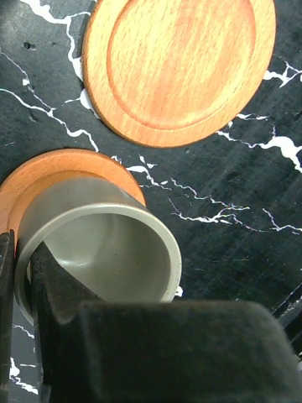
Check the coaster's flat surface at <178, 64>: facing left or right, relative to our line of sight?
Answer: right
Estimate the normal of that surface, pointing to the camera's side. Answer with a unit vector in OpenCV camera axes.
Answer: (0.34, 0.38, -0.86)
